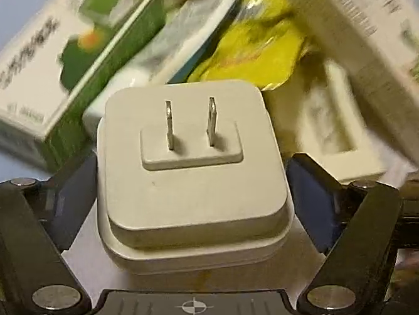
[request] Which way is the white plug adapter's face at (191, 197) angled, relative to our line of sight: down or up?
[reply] up
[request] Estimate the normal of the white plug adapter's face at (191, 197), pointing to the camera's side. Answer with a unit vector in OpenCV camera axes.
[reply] (-0.01, -0.55, -0.84)
